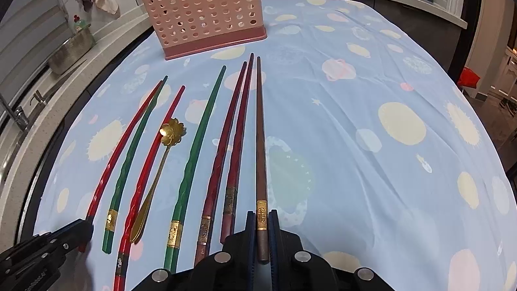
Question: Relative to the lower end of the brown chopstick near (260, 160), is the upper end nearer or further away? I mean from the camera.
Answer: Further away.

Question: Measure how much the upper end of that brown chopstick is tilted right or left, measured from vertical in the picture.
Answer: Left by 1°.

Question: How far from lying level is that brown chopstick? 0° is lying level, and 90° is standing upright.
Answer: 2°.

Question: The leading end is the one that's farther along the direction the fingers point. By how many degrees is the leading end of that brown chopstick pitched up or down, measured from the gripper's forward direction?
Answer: Up by 42°.

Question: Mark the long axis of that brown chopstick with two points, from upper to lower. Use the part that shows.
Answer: (259, 56) and (263, 264)

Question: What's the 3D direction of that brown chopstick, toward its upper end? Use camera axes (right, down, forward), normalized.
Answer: x=-0.01, y=-0.77, z=0.64

